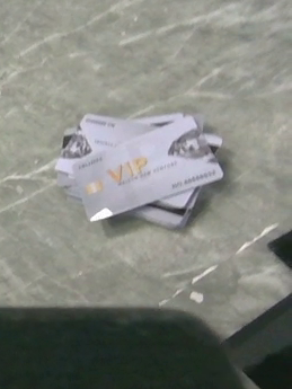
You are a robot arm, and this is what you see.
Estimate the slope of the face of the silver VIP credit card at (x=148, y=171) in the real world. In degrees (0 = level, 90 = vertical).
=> 1 degree
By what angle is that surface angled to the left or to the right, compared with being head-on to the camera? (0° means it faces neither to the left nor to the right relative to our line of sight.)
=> left by 20 degrees
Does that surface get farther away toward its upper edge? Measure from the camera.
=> yep
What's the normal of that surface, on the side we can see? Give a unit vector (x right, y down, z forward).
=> x=-0.30, y=-0.41, z=-0.86
